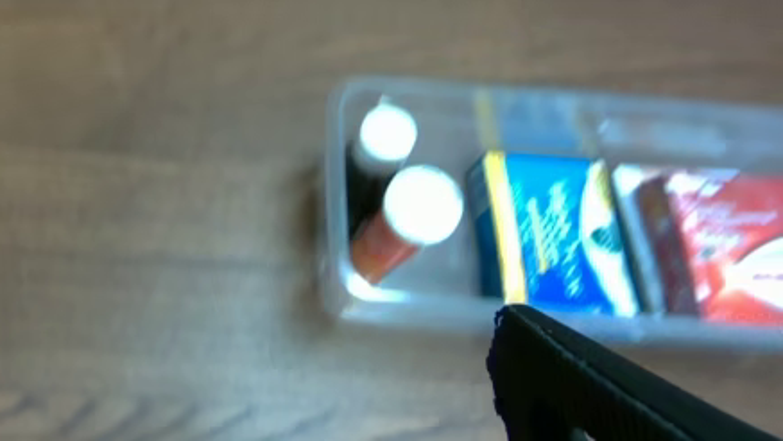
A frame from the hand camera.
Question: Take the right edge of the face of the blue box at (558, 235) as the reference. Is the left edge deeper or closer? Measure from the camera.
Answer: Closer

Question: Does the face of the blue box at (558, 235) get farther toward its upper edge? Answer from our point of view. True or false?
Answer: True

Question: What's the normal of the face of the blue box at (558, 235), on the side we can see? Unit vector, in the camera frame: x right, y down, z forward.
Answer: [0.25, -0.33, -0.91]

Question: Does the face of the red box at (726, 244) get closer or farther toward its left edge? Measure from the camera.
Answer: Closer

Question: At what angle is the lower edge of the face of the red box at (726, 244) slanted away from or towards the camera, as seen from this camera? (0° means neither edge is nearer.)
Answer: Towards by 16 degrees

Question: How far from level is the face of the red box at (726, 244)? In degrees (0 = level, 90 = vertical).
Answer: 8 degrees

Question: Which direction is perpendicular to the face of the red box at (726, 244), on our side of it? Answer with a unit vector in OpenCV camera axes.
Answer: [0.26, -0.22, -0.94]

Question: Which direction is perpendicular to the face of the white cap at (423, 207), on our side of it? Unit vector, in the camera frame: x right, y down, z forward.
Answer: [0.22, -0.33, -0.92]

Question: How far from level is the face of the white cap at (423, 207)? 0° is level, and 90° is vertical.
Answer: 5 degrees

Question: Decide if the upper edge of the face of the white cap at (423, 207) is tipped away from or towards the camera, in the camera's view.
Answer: Away

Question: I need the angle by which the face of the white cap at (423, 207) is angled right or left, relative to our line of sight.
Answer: Right by 16 degrees

